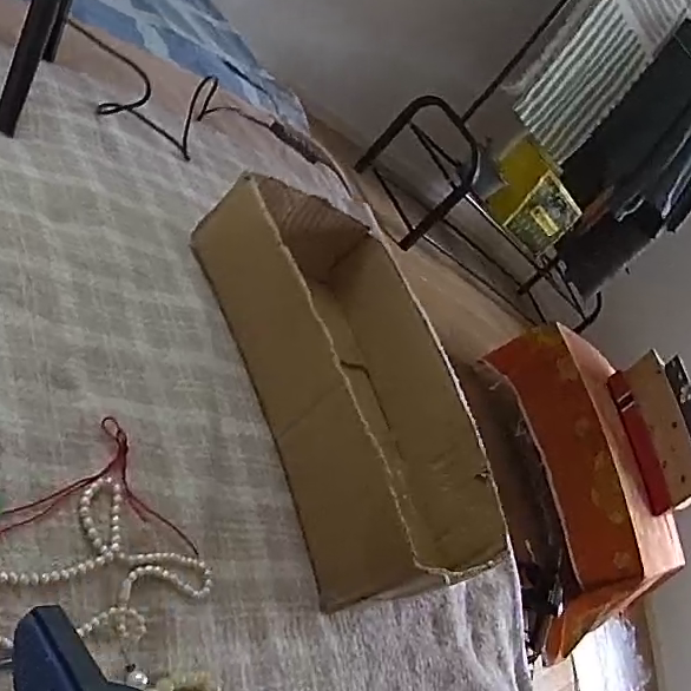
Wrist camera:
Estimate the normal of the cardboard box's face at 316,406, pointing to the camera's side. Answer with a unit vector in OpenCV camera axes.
x=-0.59, y=-0.06, z=-0.80
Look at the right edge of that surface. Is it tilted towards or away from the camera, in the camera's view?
Towards the camera
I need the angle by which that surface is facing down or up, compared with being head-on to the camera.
Up by 1°
